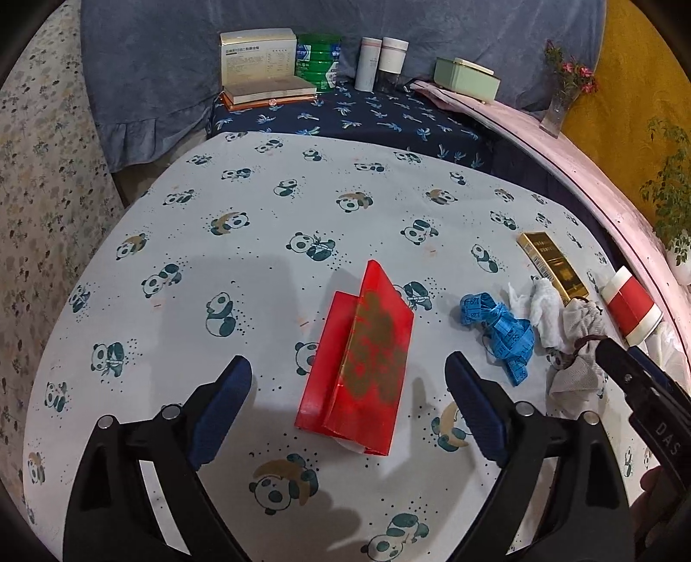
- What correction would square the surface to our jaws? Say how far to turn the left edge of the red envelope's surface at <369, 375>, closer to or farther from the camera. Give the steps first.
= Normal (right, down, forward): (0.79, -0.20, -0.57)
Line between the fingertips: (1.00, 0.01, 0.01)
Result: Turn it 52° farther from the camera
